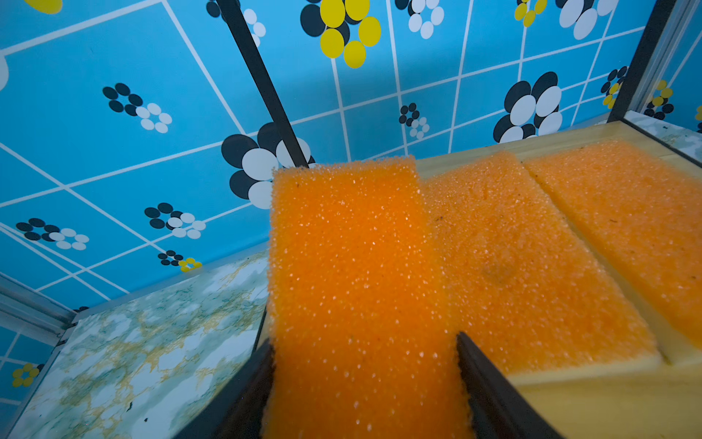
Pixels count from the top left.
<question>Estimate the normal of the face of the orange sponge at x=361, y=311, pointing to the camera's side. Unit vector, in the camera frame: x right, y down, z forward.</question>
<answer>x=-0.03, y=-0.43, z=-0.90</answer>
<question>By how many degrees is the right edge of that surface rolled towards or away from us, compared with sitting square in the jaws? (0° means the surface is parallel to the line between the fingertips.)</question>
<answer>1° away</answer>
